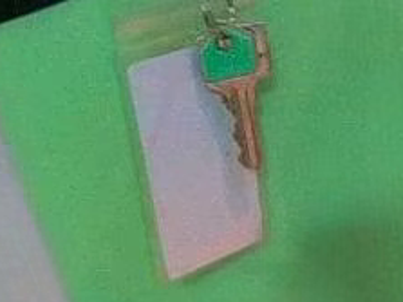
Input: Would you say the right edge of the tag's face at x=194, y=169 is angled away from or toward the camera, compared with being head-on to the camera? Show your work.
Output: Normal (right, down, forward): (0.44, 0.09, -0.89)
Result: away
